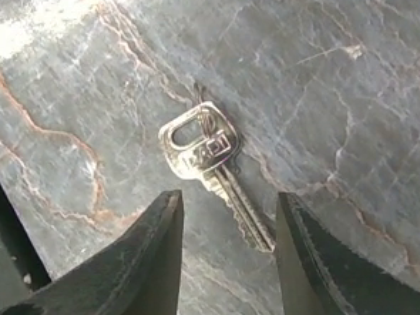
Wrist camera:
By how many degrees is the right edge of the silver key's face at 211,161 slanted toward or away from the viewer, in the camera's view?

7° toward

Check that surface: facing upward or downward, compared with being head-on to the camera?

down

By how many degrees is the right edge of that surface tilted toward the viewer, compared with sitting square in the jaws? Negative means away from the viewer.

4

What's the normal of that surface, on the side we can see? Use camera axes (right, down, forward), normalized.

(-0.12, 0.17, -0.98)

